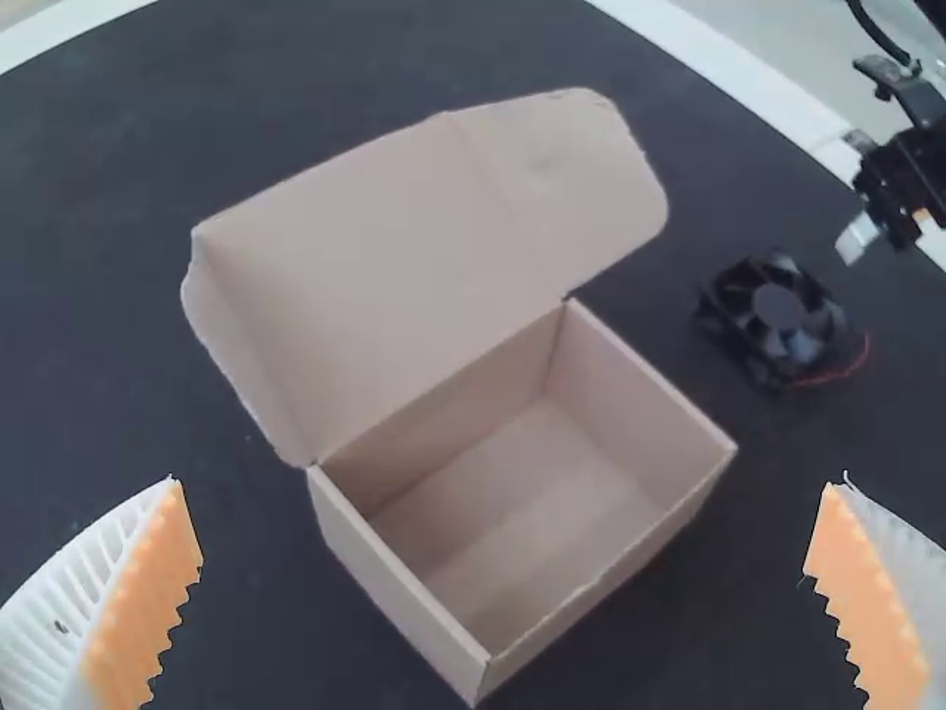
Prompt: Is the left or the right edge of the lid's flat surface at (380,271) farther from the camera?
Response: the right edge

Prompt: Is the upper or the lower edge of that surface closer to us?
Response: the lower edge

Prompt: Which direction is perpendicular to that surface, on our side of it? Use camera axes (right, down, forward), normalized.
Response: x=0.42, y=-0.18, z=-0.89

